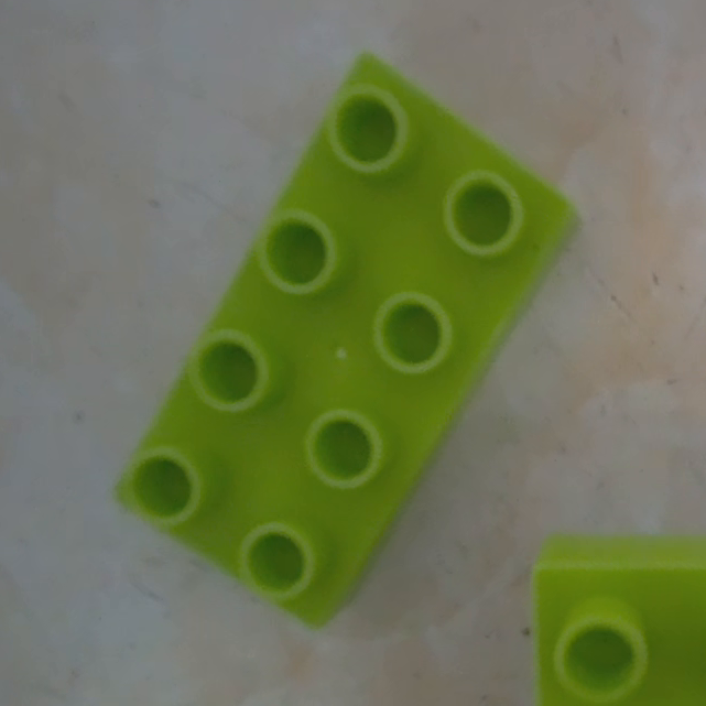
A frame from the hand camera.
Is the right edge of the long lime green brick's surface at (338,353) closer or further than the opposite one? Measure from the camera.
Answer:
closer
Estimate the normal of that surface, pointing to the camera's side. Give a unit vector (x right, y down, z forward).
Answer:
(-0.29, 0.06, -0.96)
